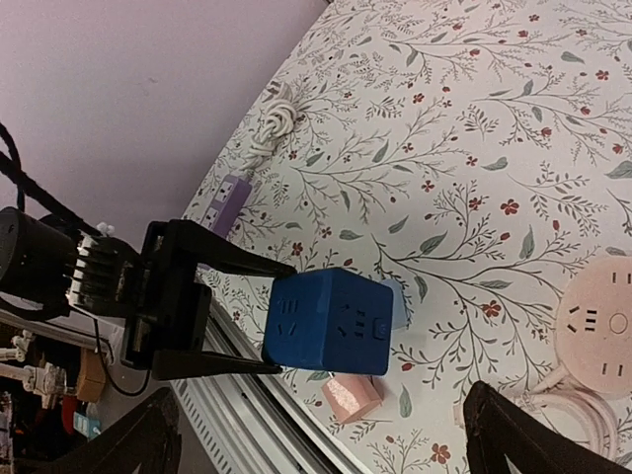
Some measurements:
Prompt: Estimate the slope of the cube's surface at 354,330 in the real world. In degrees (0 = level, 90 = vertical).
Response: 73°.

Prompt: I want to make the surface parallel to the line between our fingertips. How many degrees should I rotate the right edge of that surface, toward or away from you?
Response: Turn it 37° toward me.

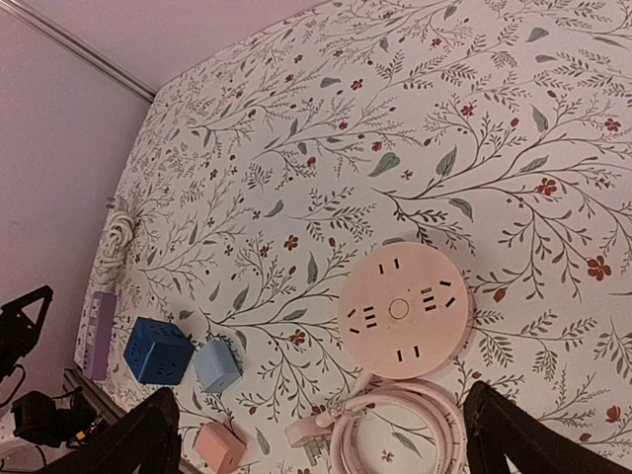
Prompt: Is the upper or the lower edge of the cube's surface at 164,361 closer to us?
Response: The upper edge.

